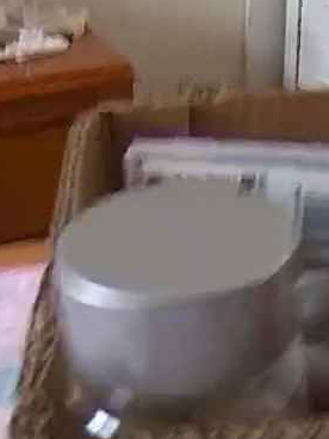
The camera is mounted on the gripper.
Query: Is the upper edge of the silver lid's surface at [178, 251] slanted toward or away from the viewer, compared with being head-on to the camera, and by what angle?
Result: 57 degrees away from the viewer.
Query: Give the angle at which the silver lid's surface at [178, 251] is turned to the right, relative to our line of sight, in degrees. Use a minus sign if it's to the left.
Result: -7
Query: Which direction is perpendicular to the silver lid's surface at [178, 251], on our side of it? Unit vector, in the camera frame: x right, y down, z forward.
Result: x=-0.07, y=-0.86, z=-0.51
